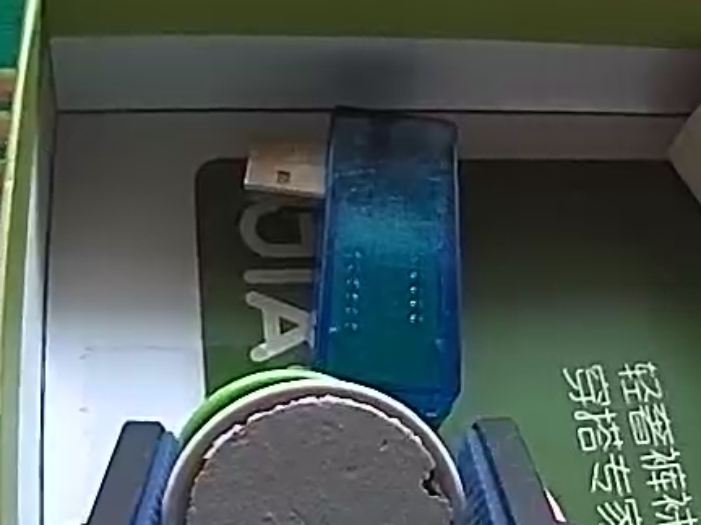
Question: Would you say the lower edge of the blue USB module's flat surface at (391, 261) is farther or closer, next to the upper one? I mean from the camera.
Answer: Closer.

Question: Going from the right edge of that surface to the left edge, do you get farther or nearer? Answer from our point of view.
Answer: Nearer.

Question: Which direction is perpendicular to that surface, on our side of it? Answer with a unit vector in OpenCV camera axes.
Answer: (0.20, -0.49, -0.85)

